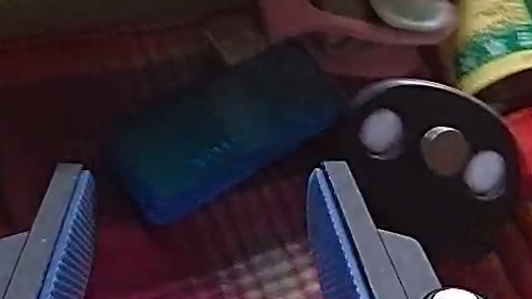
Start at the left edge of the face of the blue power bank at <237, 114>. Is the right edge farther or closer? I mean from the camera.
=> farther
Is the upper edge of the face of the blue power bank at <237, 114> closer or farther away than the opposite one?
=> farther away
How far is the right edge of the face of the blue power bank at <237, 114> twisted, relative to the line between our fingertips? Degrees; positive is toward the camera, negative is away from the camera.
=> -11
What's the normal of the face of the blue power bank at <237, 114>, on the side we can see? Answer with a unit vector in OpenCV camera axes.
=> (0.29, -0.41, -0.87)
